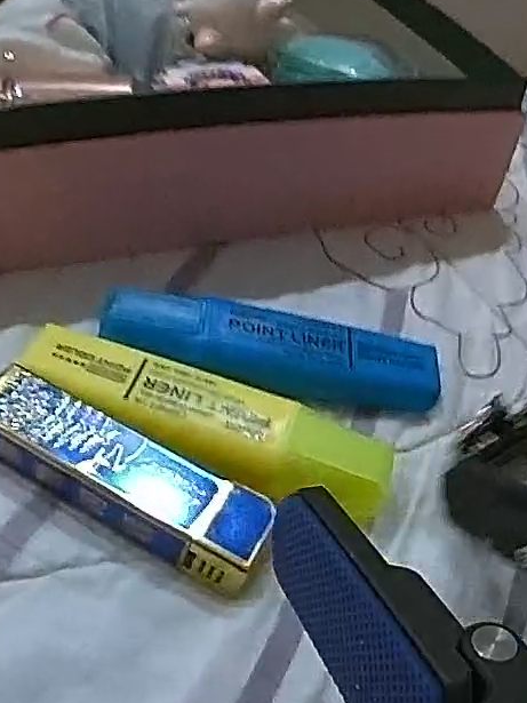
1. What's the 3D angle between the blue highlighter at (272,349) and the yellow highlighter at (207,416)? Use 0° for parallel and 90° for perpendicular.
14 degrees
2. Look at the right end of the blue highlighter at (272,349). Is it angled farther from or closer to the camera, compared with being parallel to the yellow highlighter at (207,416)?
farther
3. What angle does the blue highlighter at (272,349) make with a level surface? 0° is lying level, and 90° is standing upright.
3 degrees
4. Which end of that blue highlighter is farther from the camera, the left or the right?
right
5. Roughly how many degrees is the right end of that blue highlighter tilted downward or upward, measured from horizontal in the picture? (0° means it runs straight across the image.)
13 degrees down
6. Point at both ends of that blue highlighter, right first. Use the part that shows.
(441,389) and (101,308)
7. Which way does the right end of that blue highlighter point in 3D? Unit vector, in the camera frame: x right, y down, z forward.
(0.96, 0.23, 0.15)
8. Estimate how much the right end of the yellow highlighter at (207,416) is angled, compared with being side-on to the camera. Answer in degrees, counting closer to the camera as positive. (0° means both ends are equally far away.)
6
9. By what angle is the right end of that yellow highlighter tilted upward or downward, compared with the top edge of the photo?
22 degrees down
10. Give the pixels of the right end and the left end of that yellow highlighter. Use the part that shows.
(389,488) and (24,342)
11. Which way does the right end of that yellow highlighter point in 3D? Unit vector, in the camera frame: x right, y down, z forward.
(0.94, 0.35, -0.06)
